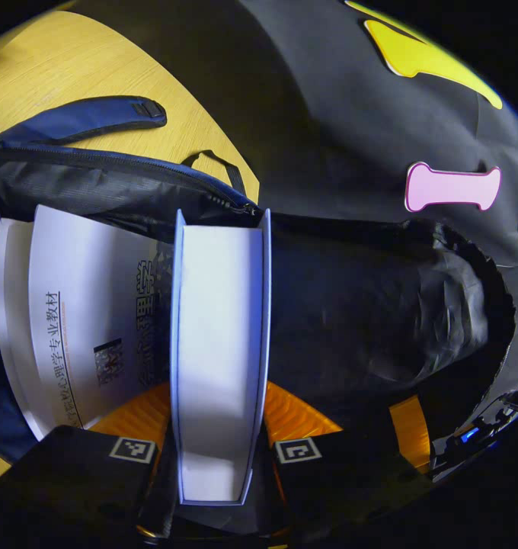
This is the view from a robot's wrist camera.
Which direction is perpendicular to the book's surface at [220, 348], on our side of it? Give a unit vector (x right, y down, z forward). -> [0.14, -0.14, -0.98]
